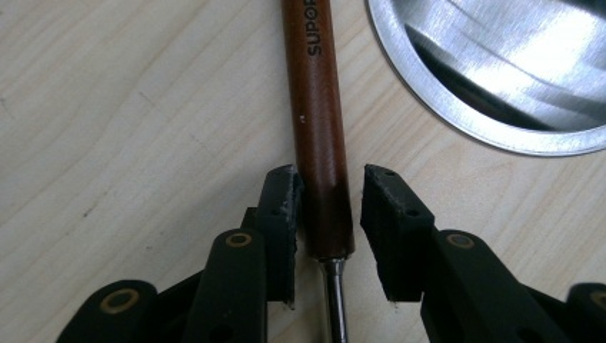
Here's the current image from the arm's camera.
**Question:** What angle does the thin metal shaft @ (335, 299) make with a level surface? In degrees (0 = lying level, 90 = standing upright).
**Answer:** 2°

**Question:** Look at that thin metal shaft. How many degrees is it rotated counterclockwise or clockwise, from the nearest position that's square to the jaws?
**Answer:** counterclockwise by 4°

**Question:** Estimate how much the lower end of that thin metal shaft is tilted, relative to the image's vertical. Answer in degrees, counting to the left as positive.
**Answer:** -4

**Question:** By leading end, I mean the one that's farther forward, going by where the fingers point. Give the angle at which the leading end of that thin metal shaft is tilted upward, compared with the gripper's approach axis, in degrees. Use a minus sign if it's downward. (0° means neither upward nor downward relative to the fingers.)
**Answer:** 67

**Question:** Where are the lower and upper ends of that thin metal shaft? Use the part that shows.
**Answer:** (338, 342) and (332, 259)

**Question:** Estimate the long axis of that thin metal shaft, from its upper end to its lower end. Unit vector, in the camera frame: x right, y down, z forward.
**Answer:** [0.07, 0.99, -0.09]

